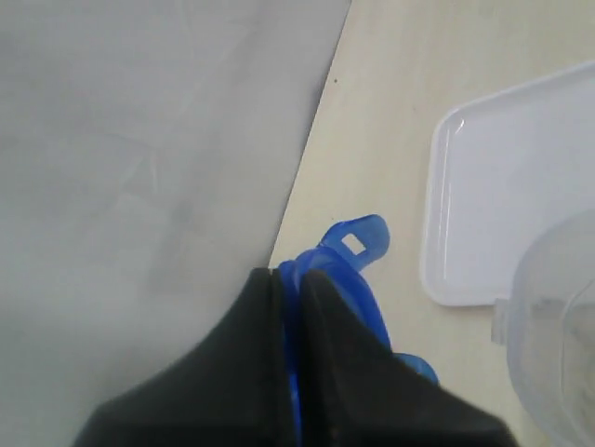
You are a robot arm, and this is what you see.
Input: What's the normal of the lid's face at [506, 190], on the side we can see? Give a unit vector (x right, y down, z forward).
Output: (-0.68, -0.43, -0.60)
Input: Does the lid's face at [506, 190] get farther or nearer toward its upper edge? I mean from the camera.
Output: farther
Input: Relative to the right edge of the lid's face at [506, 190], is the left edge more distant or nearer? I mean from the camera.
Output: more distant
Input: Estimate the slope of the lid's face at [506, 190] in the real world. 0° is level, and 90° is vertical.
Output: 1 deg
